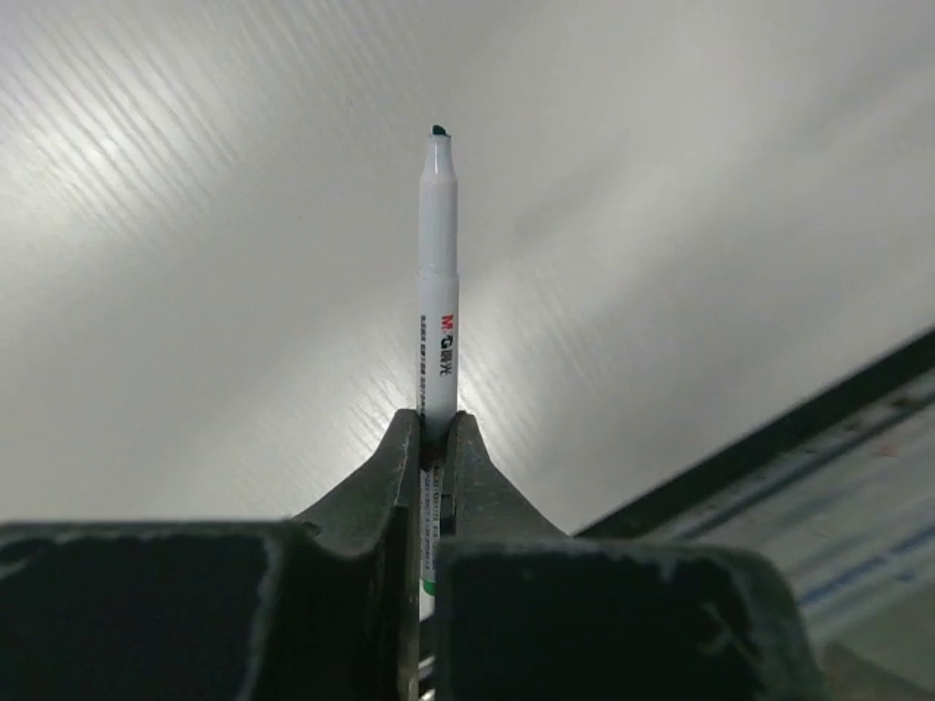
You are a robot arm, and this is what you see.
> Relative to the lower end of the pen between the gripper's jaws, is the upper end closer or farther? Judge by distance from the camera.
closer
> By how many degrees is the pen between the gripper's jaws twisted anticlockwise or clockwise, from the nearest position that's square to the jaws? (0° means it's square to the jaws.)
clockwise by 3°
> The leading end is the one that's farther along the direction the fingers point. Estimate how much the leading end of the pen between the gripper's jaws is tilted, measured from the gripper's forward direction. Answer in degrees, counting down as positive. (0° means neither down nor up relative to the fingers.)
-59
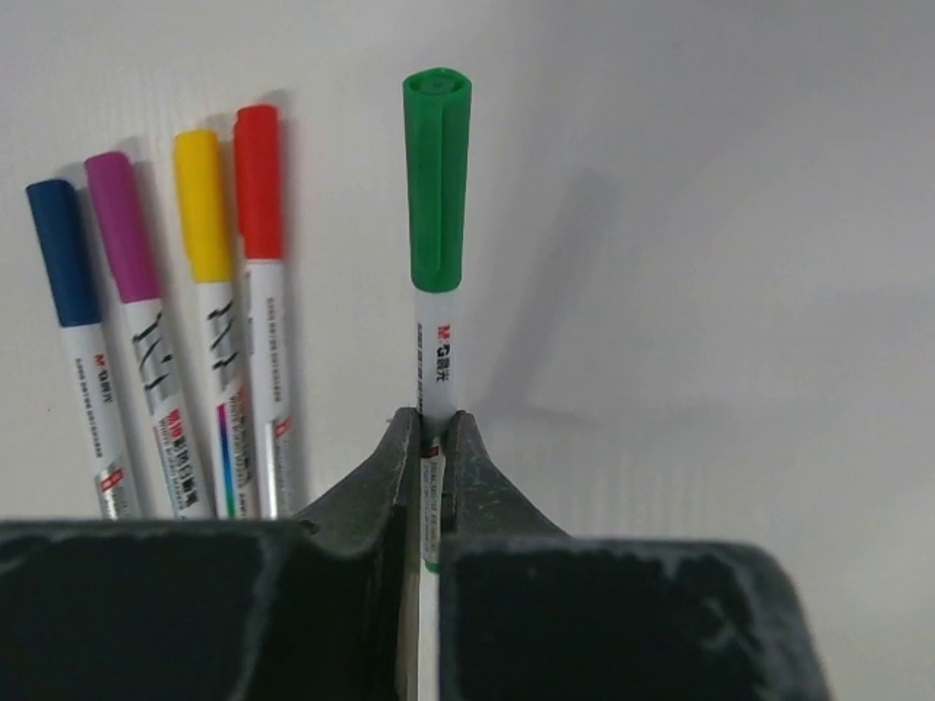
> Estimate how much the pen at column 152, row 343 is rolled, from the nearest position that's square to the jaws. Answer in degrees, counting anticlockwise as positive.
12
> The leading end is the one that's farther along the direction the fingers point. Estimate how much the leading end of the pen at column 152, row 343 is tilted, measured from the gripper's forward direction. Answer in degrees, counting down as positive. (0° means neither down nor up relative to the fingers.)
-49
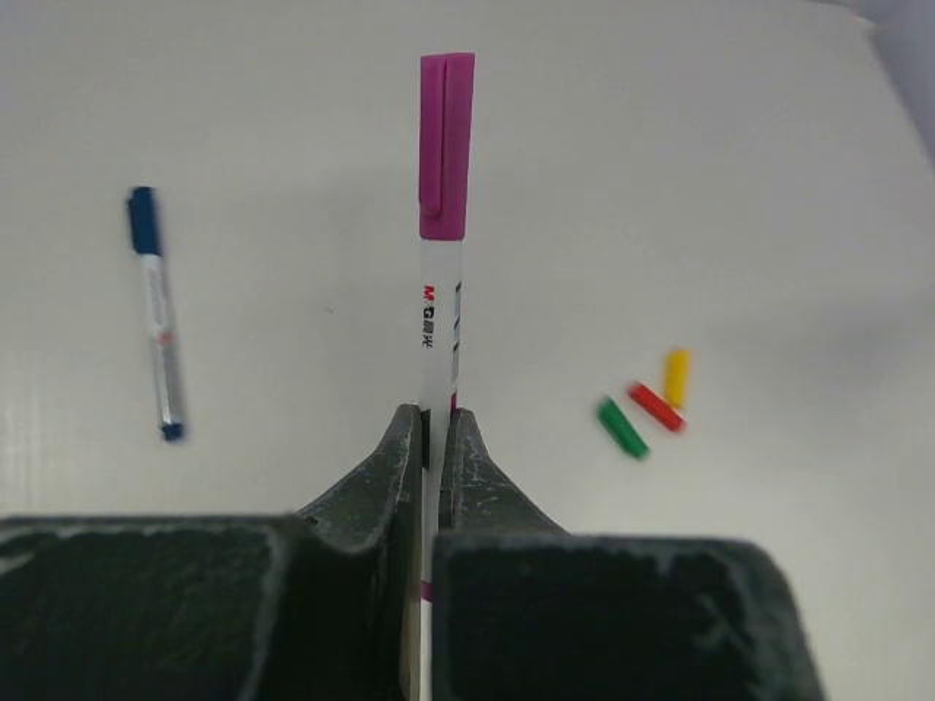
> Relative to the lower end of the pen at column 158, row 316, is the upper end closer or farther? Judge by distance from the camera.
farther
